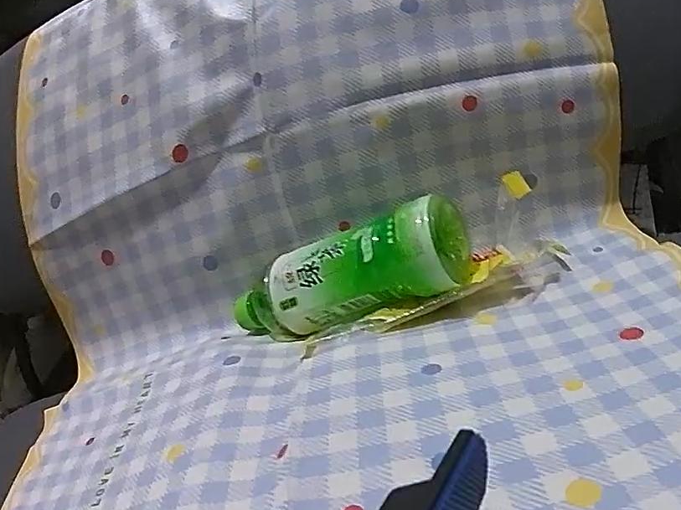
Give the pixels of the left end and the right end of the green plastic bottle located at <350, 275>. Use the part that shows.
<236, 321> and <468, 233>
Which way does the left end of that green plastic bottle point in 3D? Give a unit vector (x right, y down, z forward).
(-0.80, 0.30, 0.52)
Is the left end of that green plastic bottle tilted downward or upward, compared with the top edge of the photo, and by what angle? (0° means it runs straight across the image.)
21 degrees down
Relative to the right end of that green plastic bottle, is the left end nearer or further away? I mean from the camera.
Further away
